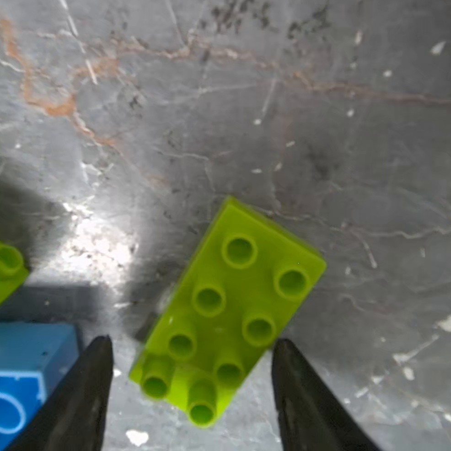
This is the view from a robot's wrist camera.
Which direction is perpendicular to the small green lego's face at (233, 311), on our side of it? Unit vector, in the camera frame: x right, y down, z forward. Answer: (-0.03, 0.32, -0.95)
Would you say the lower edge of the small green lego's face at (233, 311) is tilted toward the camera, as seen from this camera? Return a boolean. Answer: False
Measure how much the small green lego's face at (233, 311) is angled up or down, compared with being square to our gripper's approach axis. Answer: Up by 16 degrees
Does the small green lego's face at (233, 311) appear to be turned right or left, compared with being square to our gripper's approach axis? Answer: Left
